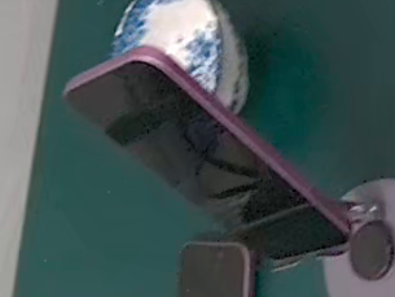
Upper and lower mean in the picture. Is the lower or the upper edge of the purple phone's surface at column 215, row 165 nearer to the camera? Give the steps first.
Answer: Normal (right, down, forward): [-0.27, 0.77, -0.57]
Result: upper
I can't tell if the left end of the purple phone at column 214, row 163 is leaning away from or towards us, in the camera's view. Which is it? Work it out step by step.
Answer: Ends: left column 89, row 53; right column 330, row 266
Axis, right to left (right, down, forward): [-0.68, -0.58, -0.45]
Result: towards
